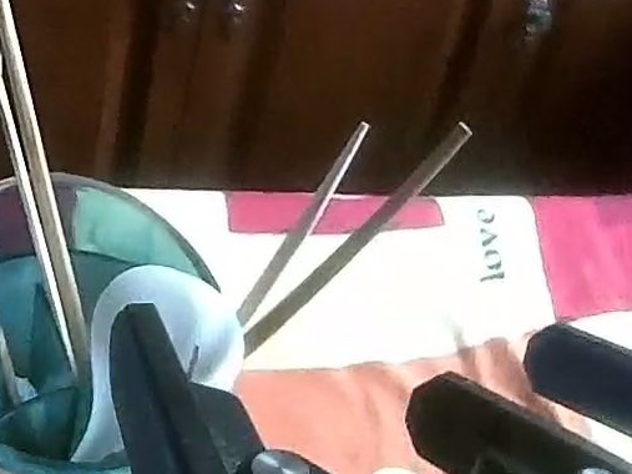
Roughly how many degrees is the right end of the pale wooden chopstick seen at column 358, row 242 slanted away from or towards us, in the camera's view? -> 8° towards
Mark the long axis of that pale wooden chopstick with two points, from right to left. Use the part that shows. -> column 467, row 127 and column 241, row 350
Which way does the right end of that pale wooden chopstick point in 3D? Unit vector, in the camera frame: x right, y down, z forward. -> x=0.72, y=-0.68, z=-0.16
